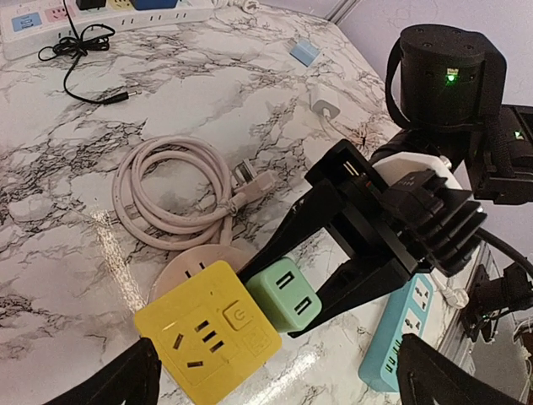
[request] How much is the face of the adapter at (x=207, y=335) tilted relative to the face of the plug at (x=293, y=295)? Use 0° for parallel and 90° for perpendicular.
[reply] 1 degree
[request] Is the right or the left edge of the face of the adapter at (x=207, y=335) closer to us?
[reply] left
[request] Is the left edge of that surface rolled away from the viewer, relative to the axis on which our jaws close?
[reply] no
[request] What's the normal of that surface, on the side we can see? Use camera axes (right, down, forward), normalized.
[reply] (0.45, -0.41, -0.79)
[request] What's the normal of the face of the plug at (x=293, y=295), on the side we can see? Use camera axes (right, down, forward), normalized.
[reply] (0.45, -0.40, -0.80)
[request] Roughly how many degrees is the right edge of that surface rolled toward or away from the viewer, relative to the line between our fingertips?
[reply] away by 30 degrees
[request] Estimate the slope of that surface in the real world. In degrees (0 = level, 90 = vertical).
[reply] 2 degrees
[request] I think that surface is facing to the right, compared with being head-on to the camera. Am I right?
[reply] yes
